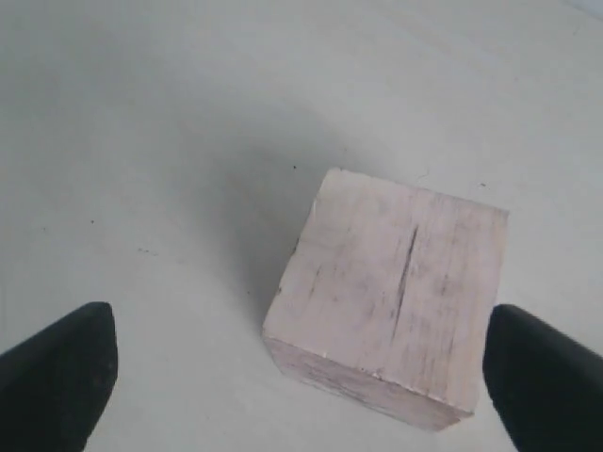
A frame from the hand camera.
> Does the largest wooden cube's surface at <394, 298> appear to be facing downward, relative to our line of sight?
No
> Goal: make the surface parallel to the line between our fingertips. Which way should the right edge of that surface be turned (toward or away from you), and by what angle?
Turn it away from me by 6°
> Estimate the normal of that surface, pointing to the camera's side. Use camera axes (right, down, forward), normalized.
(-0.07, -0.43, -0.90)
